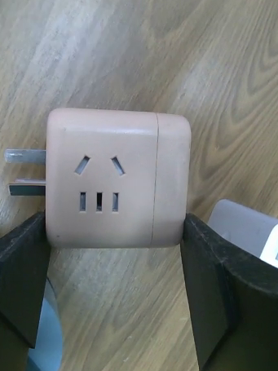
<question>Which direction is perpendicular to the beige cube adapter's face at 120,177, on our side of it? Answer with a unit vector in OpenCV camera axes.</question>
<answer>[0.16, 0.13, -0.98]</answer>
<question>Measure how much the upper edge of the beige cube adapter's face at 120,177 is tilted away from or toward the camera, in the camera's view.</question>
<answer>Toward by 6 deg</answer>
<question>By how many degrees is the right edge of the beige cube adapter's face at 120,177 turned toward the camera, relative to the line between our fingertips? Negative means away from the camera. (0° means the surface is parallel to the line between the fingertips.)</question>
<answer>-8</answer>
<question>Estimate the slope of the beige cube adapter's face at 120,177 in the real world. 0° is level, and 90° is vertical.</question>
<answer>7 deg</answer>
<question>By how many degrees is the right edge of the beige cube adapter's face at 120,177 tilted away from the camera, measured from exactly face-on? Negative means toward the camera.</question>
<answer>6</answer>
